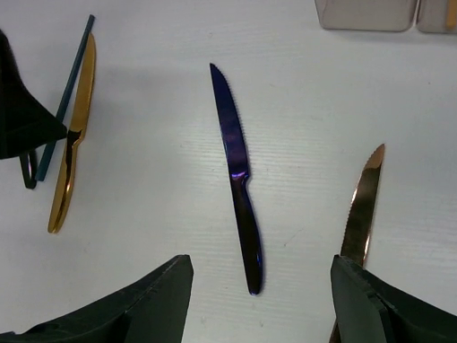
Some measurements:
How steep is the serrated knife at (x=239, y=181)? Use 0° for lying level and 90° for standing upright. 0°
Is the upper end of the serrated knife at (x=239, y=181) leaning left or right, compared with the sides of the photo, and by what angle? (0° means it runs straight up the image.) left by 10°
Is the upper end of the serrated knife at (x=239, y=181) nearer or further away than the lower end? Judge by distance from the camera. further away
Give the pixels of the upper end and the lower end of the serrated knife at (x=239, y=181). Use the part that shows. (x=219, y=62) and (x=258, y=294)
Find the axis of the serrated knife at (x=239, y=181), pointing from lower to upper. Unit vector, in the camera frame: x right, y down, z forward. (-0.15, -0.95, 0.28)
